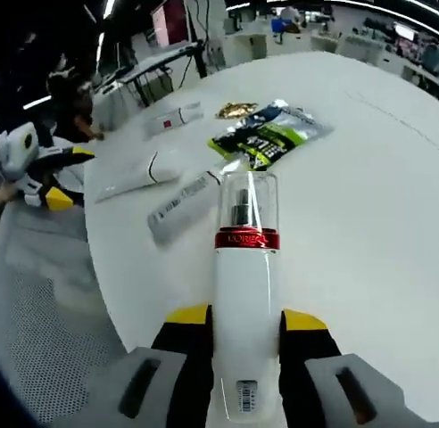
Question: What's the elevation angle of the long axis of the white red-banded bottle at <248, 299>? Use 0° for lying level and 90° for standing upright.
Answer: 8 degrees

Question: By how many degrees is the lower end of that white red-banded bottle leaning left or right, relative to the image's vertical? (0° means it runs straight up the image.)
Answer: 0 degrees

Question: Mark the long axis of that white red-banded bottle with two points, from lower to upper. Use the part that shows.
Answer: <248, 422> and <248, 172>

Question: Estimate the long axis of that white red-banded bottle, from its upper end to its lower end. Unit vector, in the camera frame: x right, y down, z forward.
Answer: (-0.06, 0.92, -0.40)

